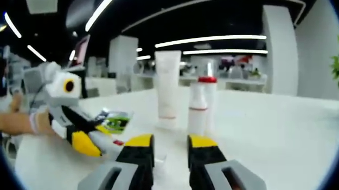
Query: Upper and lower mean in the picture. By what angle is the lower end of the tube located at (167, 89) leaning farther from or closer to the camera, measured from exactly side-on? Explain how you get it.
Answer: Ends: lower (168, 128); upper (166, 51)
Axis, upper to lower (right, down, forward): [0.02, 0.98, 0.18]
Result: Farther from the camera by 9 degrees.
